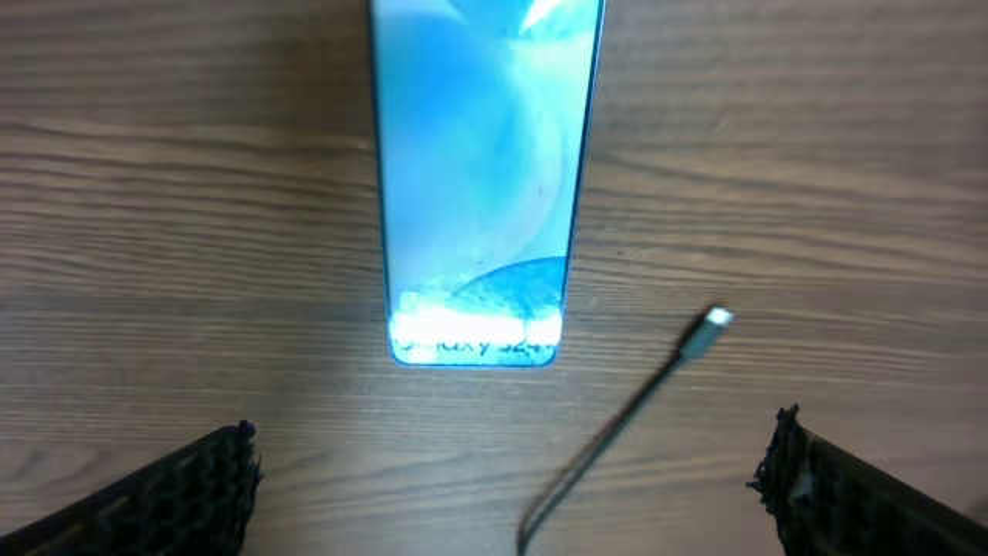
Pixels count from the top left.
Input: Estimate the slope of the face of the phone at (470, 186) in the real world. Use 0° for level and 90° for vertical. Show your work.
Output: Normal (right, down, forward): [0.04, 0.49, -0.87]
Up: [0.05, 0.48, -0.87]
Result: 1 degree
